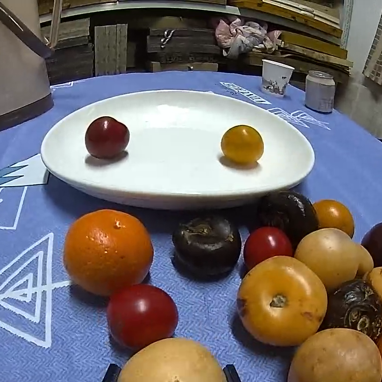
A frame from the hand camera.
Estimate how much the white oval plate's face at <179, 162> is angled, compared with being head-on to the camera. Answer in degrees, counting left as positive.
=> -6
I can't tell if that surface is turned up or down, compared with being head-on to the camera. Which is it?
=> Up.
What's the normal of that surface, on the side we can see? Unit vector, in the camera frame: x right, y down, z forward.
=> x=0.08, y=-0.82, z=-0.57
